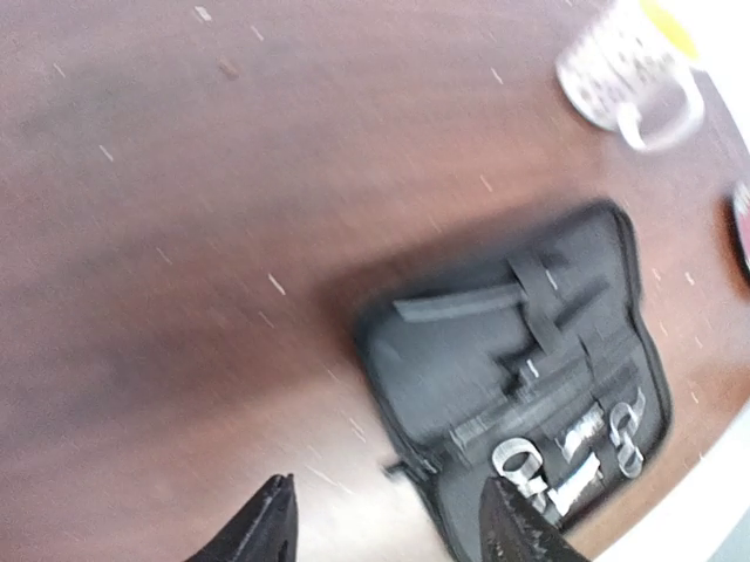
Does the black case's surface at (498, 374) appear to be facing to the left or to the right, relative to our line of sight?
right
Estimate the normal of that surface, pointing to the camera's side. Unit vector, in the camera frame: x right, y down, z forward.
[0.29, 0.02, -0.96]
